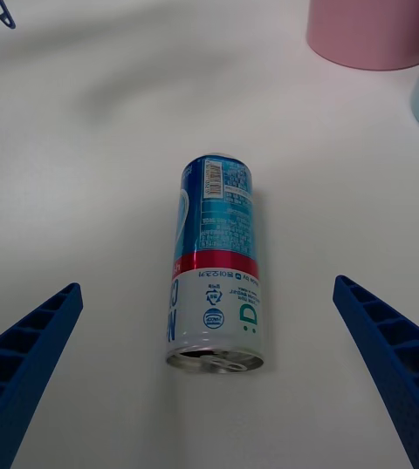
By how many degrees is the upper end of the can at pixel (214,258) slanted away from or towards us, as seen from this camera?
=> 30° away
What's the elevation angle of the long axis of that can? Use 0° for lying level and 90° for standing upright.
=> 1°
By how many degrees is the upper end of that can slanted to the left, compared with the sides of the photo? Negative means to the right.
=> -3
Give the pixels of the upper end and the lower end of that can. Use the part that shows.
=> (219,154) and (209,372)
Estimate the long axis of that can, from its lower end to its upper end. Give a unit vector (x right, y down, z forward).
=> [0.05, -0.86, 0.52]
